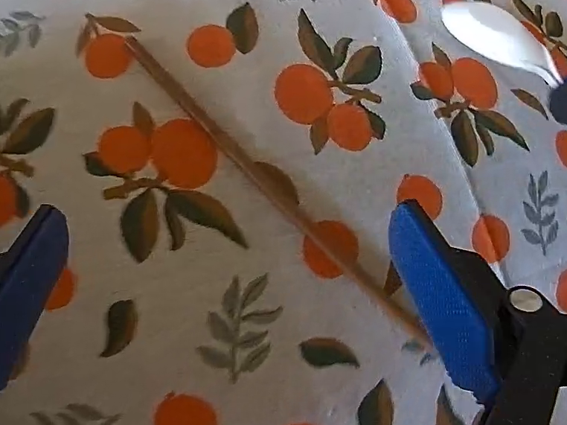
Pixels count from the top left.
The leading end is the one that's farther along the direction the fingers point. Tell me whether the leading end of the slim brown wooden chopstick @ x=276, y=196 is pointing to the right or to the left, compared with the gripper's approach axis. To the left
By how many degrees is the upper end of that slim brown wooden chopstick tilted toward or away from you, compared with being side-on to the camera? 5° away from me
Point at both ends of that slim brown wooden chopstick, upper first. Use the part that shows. x=126, y=38 and x=430, y=347
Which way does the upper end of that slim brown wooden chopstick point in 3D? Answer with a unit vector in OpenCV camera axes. [-0.70, -0.72, 0.03]
